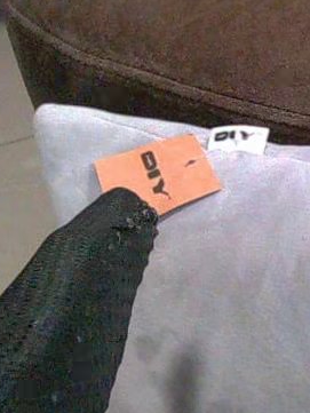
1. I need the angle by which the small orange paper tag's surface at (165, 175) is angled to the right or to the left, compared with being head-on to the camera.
Left by 18°.
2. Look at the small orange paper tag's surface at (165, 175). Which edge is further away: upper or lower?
Upper.
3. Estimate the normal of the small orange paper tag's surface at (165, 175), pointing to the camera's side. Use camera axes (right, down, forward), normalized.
(-0.27, -0.56, -0.78)
